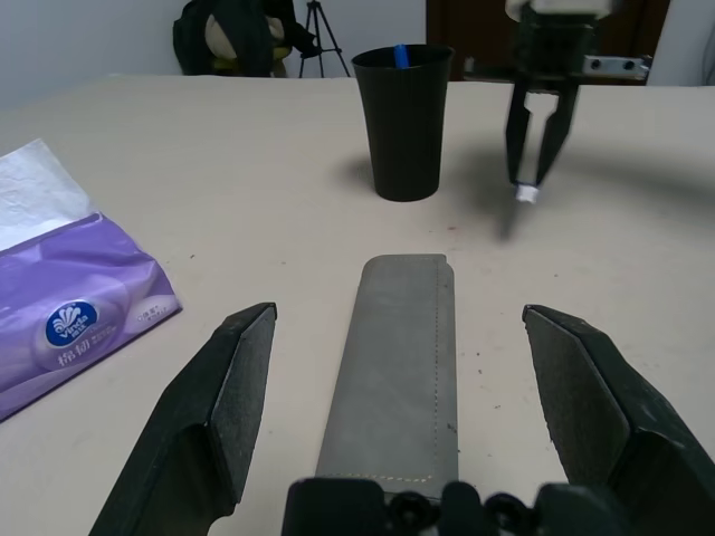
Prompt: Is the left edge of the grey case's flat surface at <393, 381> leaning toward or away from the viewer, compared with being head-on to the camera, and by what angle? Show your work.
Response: Normal (right, down, forward): x=-0.12, y=-0.78, z=-0.61
Result: 4° away

